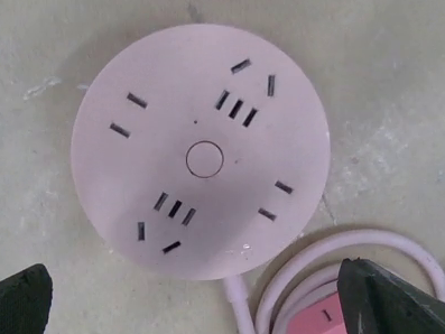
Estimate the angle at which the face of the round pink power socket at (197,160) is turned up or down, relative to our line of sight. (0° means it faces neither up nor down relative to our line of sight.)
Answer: 10° down
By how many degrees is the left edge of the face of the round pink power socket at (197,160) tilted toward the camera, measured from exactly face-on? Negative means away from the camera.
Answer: 4
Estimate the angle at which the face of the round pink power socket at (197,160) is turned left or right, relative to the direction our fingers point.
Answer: 9° right
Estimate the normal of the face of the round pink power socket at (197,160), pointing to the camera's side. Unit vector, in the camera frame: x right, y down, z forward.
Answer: (0.12, 0.19, -0.97)
